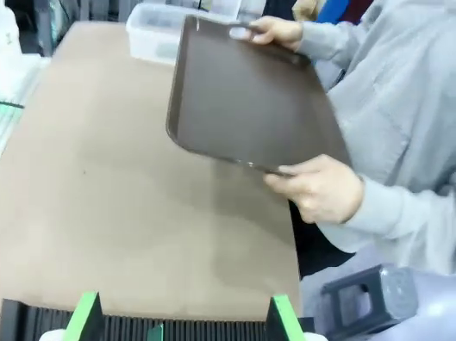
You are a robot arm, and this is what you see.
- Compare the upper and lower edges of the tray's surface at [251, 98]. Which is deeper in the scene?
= Upper.
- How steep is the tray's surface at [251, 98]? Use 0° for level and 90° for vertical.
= 3°.
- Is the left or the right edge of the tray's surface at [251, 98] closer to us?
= Left.
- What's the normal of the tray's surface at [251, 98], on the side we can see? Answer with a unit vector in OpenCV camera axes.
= x=0.34, y=-0.58, z=-0.74
